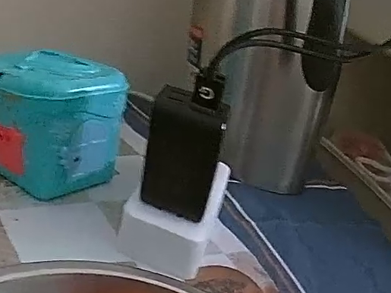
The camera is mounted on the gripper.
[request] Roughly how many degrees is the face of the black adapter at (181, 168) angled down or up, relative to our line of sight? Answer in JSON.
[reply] {"direction": "down", "degrees": 26}
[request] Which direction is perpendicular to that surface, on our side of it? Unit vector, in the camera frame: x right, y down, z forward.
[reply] [-0.14, 0.40, -0.91]
